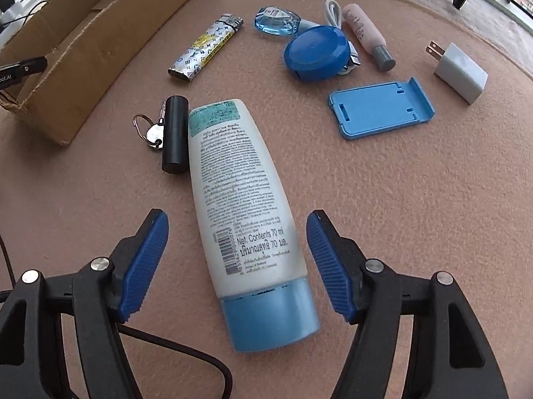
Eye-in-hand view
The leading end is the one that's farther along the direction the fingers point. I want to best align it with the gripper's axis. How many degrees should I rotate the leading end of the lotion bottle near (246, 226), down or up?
turn it 43 degrees down
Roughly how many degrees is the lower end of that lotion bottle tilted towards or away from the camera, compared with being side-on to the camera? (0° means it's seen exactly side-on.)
17 degrees towards the camera
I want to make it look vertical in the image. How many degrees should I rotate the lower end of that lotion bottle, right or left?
turn it 14 degrees left
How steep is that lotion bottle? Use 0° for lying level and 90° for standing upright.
3 degrees
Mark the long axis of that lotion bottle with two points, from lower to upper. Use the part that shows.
(277, 348) and (217, 102)
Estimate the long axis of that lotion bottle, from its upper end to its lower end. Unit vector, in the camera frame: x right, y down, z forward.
(0.26, 0.91, -0.31)
